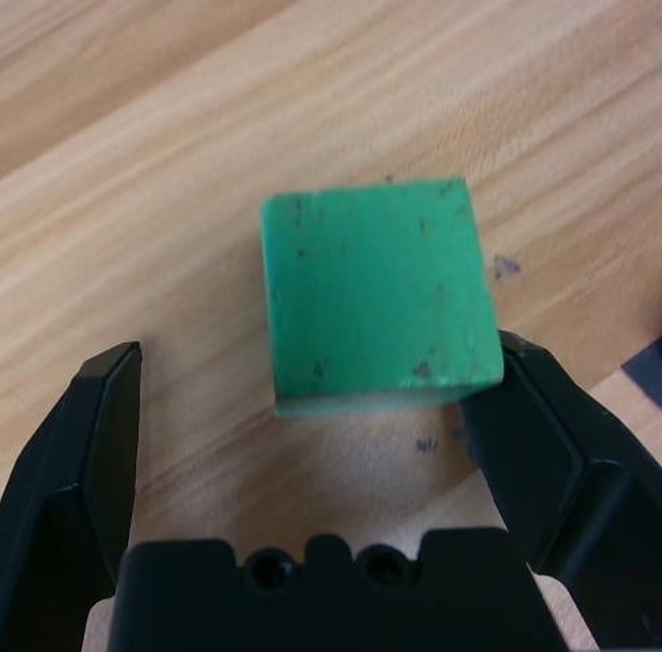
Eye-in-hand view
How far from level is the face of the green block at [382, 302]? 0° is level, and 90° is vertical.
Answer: 2°.
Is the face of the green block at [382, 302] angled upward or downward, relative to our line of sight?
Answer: Upward.
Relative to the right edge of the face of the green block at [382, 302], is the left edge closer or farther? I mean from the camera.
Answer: Closer.
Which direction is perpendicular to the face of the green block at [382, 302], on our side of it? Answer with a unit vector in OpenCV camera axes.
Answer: [0.08, -0.25, -0.96]
